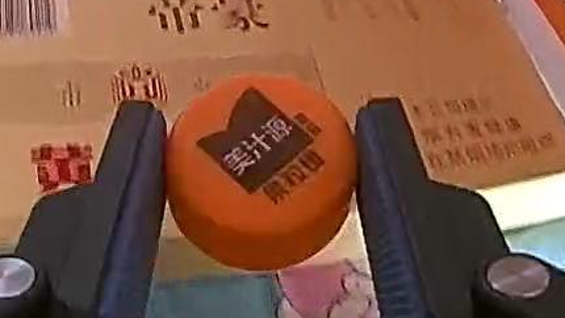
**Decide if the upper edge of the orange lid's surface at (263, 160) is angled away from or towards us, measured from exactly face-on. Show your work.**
Normal (right, down, forward): [0.04, -0.47, -0.88]
Result: away

